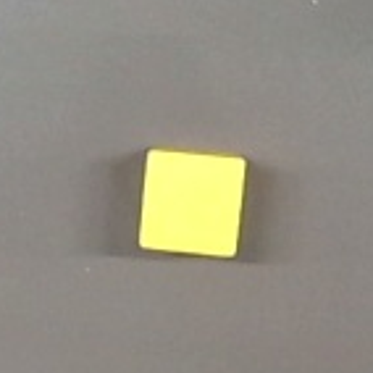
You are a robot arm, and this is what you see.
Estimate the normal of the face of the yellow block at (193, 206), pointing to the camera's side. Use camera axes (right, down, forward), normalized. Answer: (-0.01, 0.02, -1.00)
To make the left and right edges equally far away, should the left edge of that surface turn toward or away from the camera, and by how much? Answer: 0 degrees
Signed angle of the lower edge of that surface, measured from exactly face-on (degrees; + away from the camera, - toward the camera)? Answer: 2
